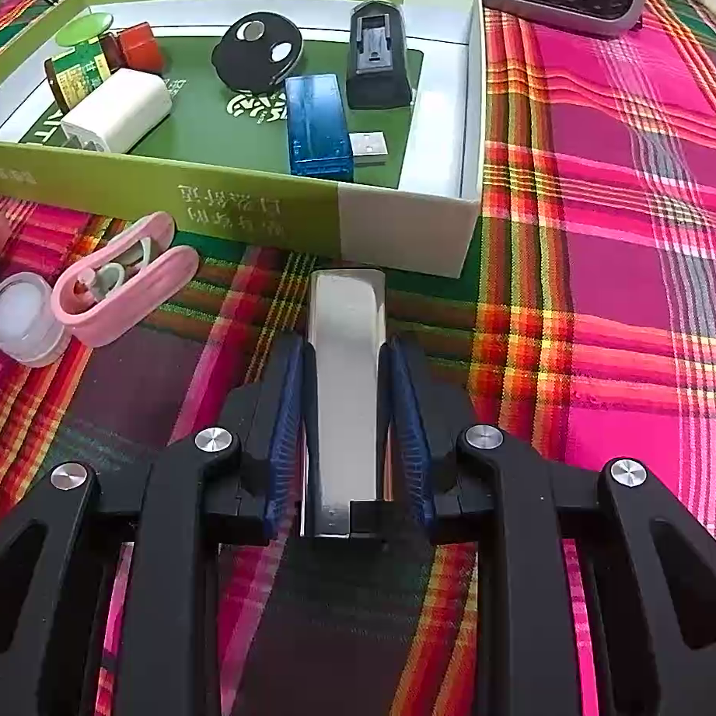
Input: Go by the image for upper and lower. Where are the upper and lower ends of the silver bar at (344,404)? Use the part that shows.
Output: (350,268) and (338,538)
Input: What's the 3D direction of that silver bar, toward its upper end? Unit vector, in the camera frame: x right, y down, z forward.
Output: x=0.03, y=-0.90, z=0.43
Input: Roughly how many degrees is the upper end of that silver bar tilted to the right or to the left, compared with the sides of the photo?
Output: right by 3°
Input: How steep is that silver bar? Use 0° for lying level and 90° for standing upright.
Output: 2°
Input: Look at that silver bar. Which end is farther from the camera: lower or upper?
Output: upper
